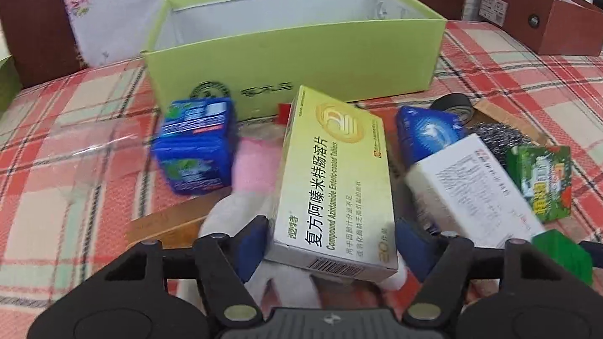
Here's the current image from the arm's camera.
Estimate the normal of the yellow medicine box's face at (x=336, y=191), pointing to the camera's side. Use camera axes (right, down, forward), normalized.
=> [0.31, -0.58, -0.75]
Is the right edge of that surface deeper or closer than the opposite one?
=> Deeper
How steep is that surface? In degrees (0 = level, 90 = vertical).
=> 20°
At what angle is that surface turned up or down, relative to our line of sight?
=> Up by 35°
